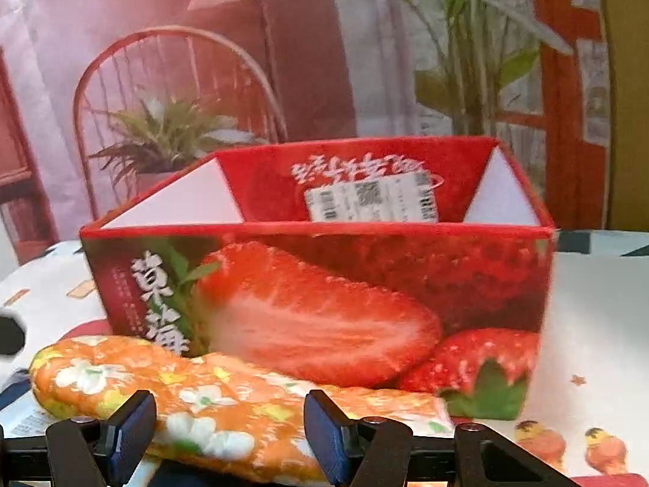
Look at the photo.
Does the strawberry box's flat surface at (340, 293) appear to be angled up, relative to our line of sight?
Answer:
no
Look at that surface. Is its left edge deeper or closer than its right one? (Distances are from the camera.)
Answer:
deeper
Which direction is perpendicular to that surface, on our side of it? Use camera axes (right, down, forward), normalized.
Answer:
(-0.25, 0.42, -0.87)
